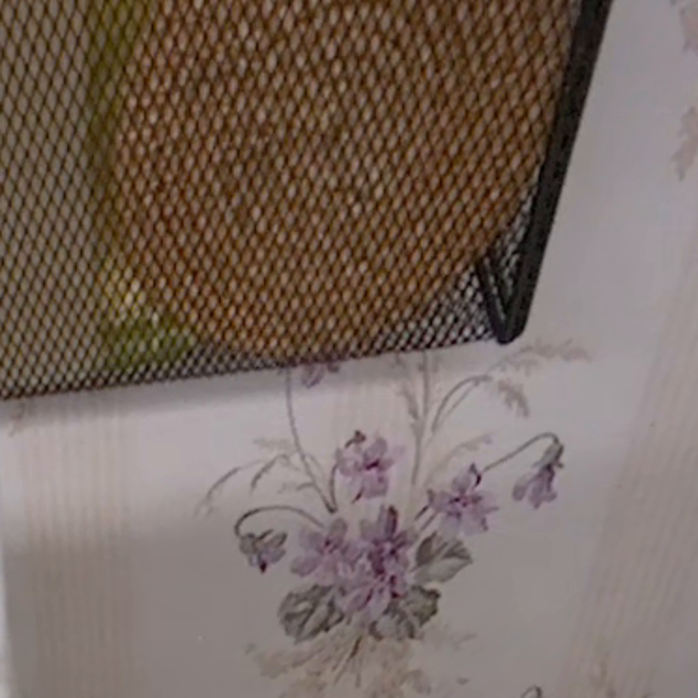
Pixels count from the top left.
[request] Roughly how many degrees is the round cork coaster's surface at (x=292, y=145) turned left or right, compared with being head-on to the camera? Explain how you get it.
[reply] Normal (right, down, forward): (0.19, 0.56, -0.81)
Result: Right by 11 deg.
